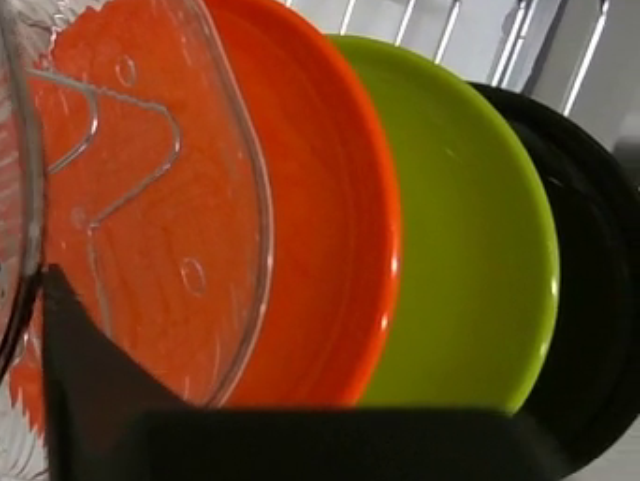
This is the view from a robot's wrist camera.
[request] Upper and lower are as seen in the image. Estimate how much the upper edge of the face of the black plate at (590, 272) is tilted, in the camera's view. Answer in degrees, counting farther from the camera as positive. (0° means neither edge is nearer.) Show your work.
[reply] Normal (right, down, forward): (-0.41, 0.01, -0.91)
Result: -2
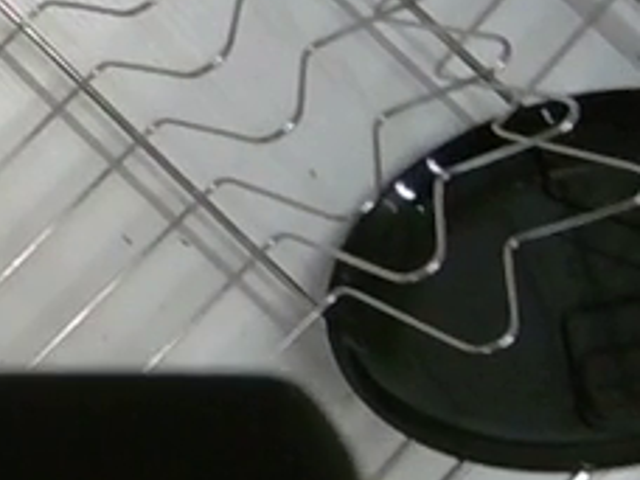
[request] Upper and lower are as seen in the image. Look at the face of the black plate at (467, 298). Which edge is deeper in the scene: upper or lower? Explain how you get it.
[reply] Normal (right, down, forward): (-0.30, -0.67, -0.67)
Result: The upper edge
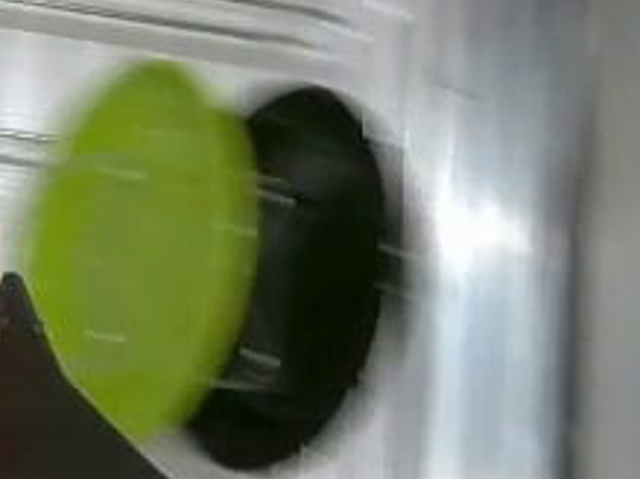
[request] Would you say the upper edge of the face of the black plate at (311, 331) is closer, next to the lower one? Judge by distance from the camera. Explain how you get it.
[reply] Normal (right, down, forward): (-0.69, -0.23, -0.68)
Result: No
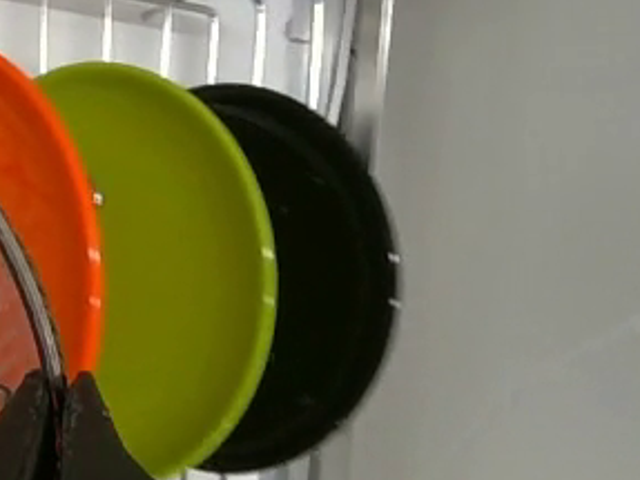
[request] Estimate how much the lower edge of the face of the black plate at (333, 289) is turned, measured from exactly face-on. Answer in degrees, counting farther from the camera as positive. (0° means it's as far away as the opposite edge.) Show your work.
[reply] Normal (right, down, forward): (-0.36, 0.02, -0.93)
Result: 4
